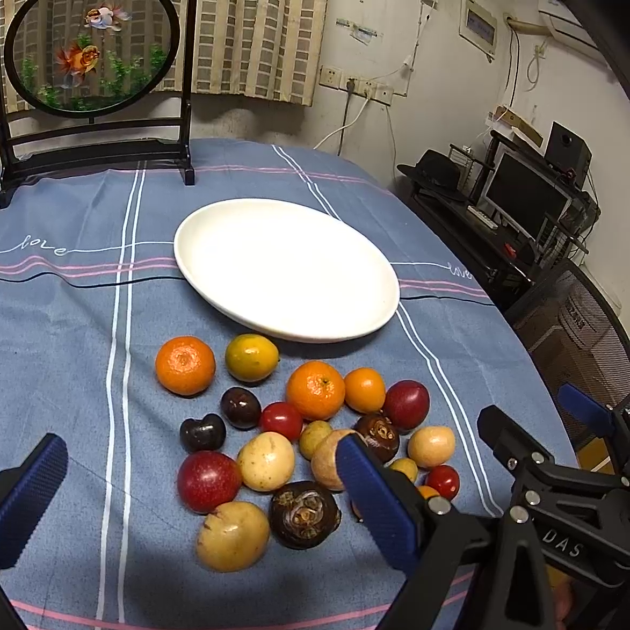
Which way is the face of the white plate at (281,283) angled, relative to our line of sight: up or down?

Up

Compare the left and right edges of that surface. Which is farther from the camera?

Right

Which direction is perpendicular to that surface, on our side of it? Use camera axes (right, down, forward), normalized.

x=0.31, y=-0.70, z=-0.64

